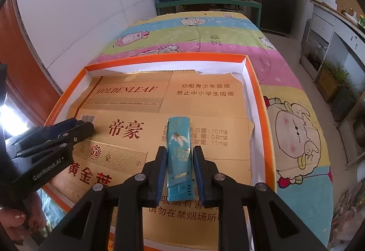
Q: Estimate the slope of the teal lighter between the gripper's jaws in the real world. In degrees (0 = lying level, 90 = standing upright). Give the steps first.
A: Ends: upper (176, 116); lower (182, 200)
Axis, lower to upper (right, down, forward): (-0.07, -0.87, 0.49)
Up: (-0.11, -0.53, -0.84)
Result: 3 degrees.
